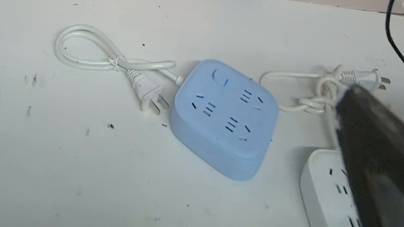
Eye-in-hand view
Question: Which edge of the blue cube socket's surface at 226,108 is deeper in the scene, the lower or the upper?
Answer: the upper edge

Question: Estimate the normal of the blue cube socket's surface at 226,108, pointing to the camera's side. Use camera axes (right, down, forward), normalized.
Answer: x=0.23, y=-0.64, z=-0.74

